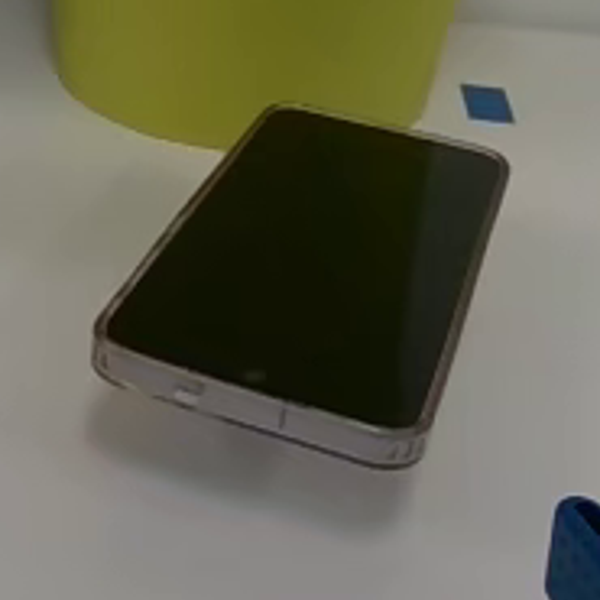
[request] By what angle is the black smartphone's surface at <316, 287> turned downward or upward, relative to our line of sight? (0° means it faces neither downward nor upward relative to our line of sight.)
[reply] 58 deg up
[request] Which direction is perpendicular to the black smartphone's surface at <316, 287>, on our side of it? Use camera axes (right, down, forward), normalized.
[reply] [0.16, -0.83, -0.53]
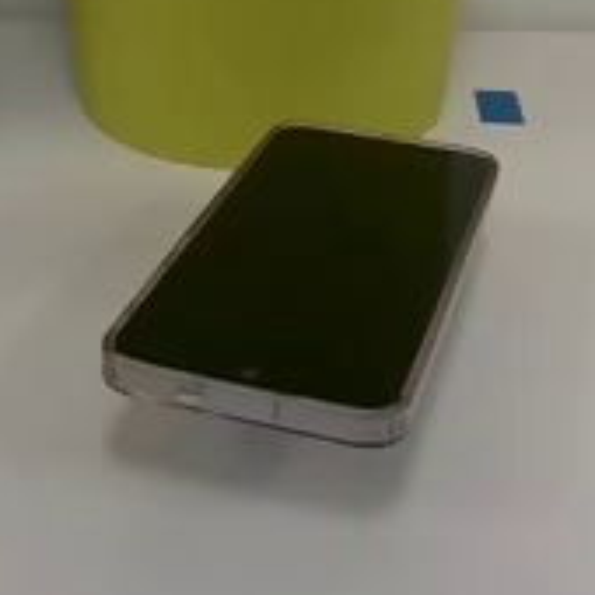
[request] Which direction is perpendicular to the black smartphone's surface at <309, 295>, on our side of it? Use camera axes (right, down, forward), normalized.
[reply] [0.05, -0.86, -0.51]
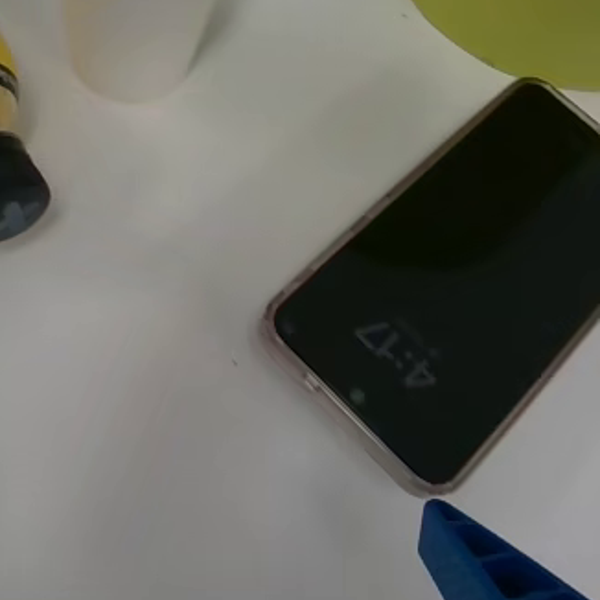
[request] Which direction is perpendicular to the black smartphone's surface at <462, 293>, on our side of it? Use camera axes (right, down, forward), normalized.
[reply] [0.30, -0.38, -0.88]
